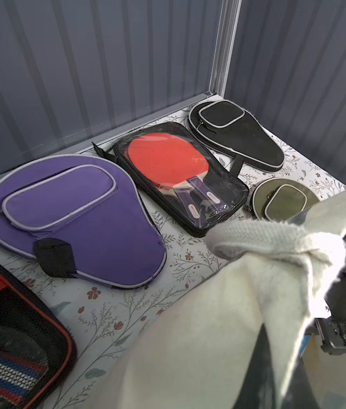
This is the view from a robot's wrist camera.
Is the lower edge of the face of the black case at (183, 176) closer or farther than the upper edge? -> closer
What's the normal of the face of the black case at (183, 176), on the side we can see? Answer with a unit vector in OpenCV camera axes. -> [0.05, -0.59, -0.81]
